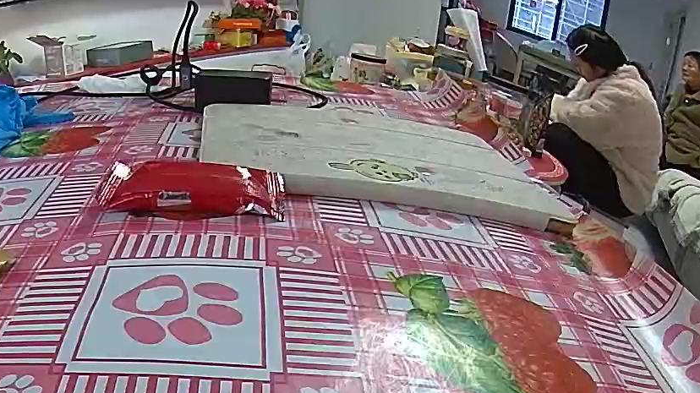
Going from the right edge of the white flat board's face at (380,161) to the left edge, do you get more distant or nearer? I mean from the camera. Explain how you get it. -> Normal (right, down, forward): x=0.16, y=-0.92, z=-0.36
Result: nearer
